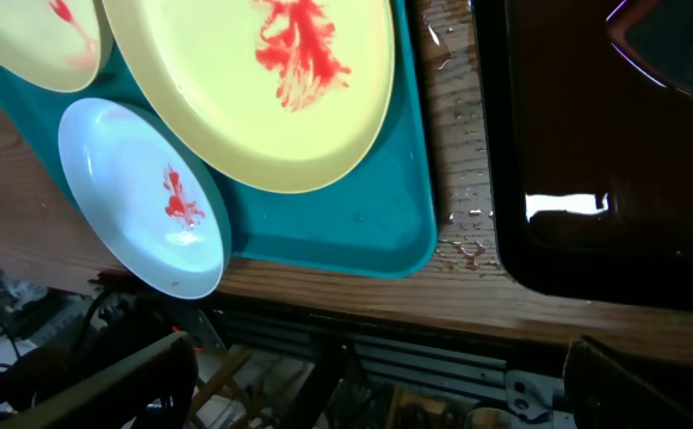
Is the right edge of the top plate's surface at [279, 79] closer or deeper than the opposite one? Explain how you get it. Normal (right, down, forward): [-0.46, 0.53, -0.71]
Result: Closer.
